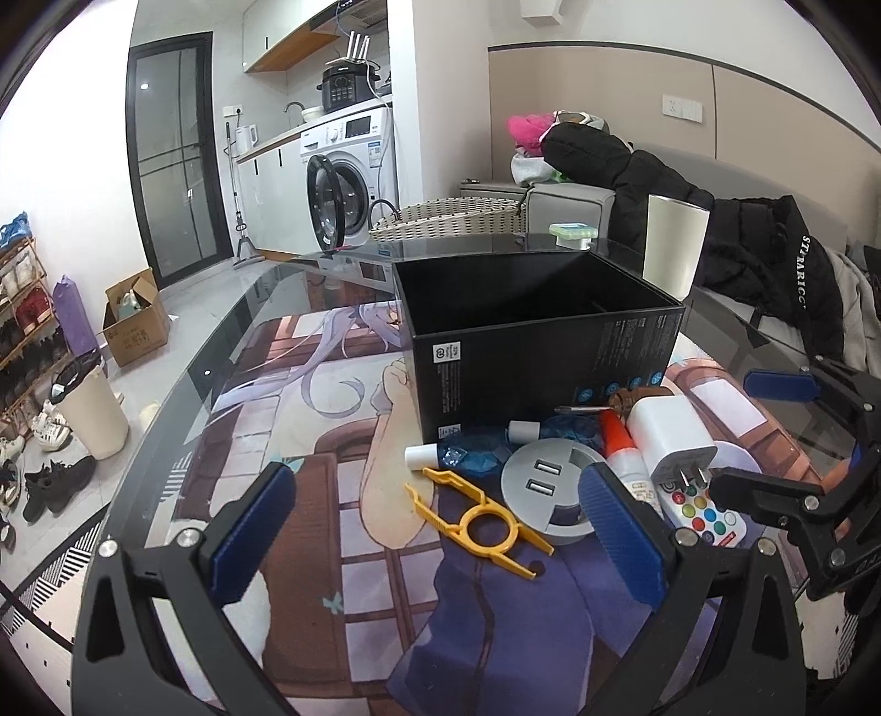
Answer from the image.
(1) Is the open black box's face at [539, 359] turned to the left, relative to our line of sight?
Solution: No
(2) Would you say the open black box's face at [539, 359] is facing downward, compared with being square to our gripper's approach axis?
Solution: Yes
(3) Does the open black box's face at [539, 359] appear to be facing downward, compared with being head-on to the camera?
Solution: Yes
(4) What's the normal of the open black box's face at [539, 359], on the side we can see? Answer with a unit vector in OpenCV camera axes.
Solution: x=0.20, y=0.50, z=-0.84
